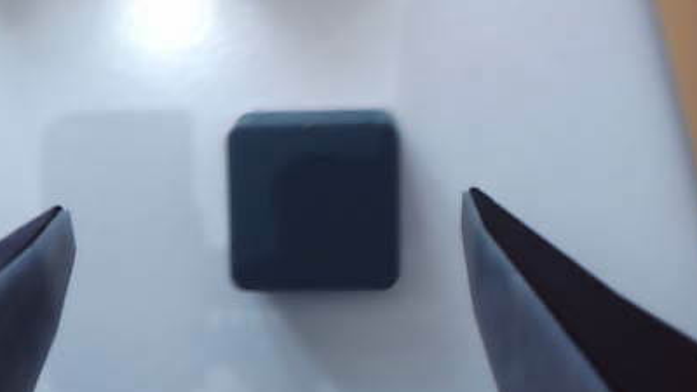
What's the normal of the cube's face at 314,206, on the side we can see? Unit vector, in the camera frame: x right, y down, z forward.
x=-0.13, y=0.24, z=-0.96
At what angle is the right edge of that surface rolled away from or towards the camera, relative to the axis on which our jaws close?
Towards by 12 degrees.
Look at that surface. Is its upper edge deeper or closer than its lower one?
Closer.
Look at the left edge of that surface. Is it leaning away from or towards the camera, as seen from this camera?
Away.
